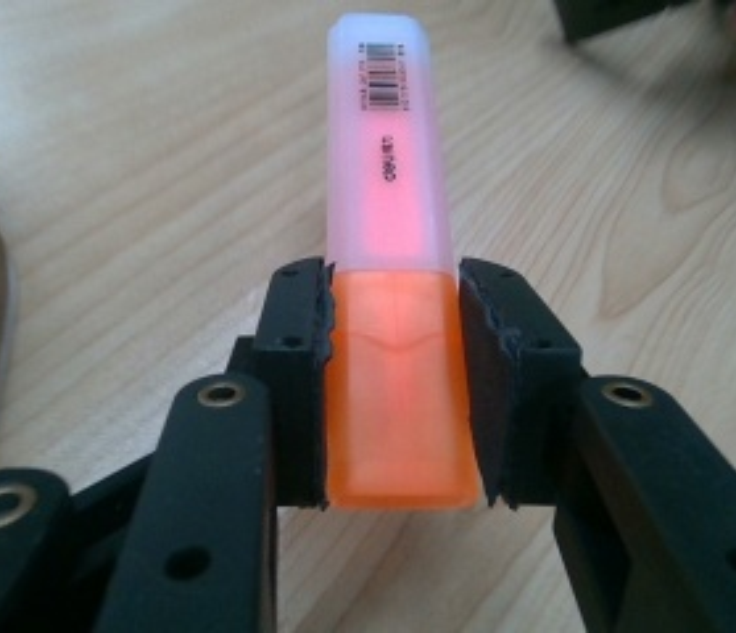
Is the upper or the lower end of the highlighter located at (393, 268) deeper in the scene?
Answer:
Upper
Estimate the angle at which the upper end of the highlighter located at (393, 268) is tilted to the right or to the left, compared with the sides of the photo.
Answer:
4° left
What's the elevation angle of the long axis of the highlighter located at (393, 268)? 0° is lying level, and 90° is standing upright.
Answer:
5°
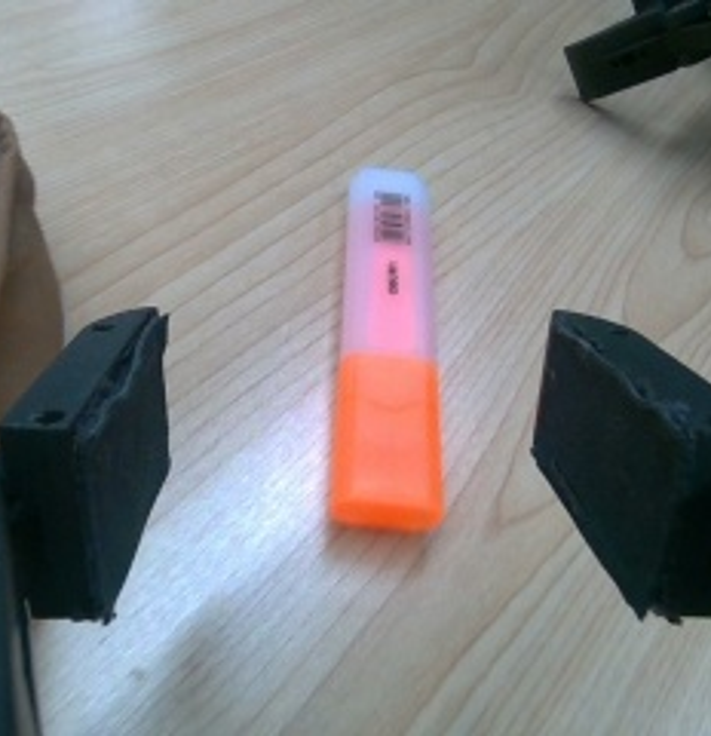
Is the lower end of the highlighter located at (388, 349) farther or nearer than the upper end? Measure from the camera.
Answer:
Nearer
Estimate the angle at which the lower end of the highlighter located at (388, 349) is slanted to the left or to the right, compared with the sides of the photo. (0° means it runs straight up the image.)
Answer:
1° left
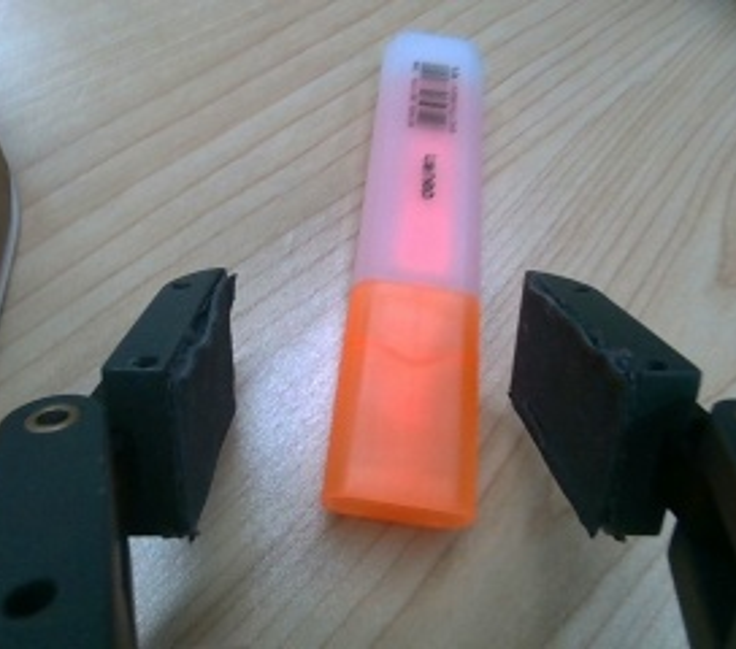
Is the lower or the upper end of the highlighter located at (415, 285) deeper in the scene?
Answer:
Upper
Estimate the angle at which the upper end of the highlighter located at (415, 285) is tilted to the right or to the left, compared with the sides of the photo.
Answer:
3° right
